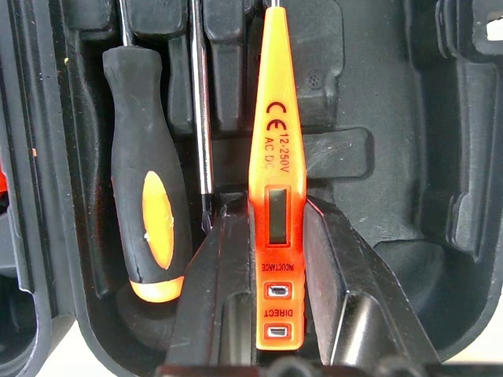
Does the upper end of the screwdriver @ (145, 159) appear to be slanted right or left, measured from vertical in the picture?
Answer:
Left
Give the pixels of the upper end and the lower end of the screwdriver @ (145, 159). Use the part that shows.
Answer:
(121, 0) and (167, 300)
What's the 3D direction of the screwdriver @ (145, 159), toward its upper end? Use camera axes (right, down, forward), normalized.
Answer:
(-0.13, -0.99, -0.05)
